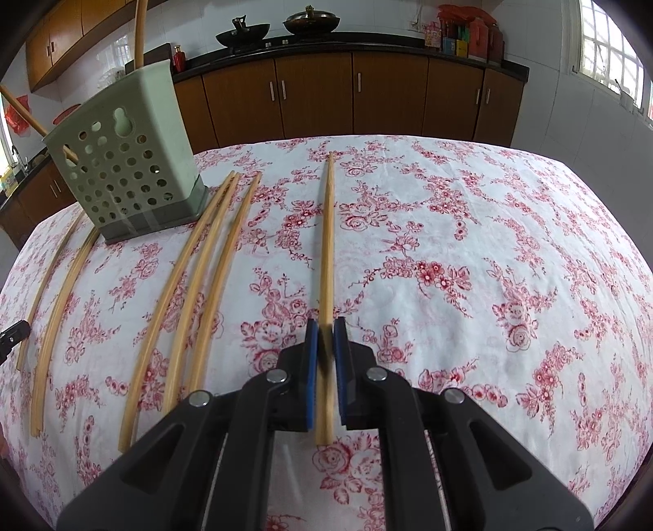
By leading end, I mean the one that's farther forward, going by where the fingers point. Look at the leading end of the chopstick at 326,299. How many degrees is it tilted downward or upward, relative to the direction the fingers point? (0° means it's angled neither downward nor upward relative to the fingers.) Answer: upward by 35 degrees
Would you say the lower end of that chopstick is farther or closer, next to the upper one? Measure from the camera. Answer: closer
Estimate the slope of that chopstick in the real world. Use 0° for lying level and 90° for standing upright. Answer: 0 degrees
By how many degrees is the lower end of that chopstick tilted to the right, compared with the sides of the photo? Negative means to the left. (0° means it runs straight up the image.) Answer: -1
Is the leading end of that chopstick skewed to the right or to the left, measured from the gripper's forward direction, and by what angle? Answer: to the right by 1 degree
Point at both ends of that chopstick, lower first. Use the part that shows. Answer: 323,444 and 329,152
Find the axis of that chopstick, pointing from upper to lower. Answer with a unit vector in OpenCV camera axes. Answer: (-0.02, 0.76, -0.65)
